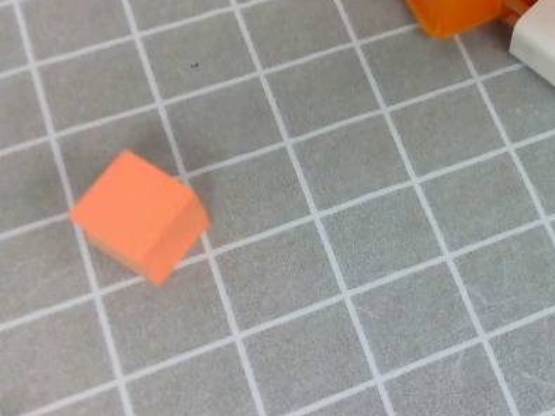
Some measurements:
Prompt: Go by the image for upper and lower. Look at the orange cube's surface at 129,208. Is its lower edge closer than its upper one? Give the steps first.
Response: Normal (right, down, forward): x=-0.11, y=-0.37, z=-0.92
Result: Yes.

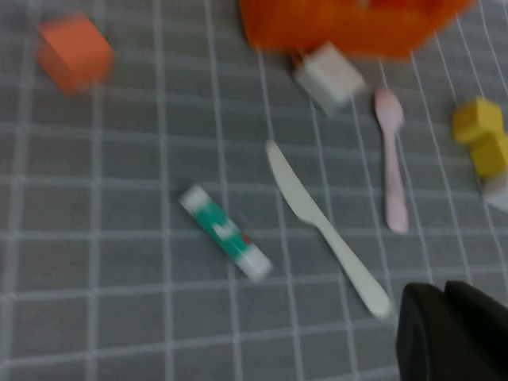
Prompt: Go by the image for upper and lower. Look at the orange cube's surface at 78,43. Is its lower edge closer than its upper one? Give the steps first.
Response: Normal (right, down, forward): x=0.40, y=-0.43, z=-0.81
Result: Yes.

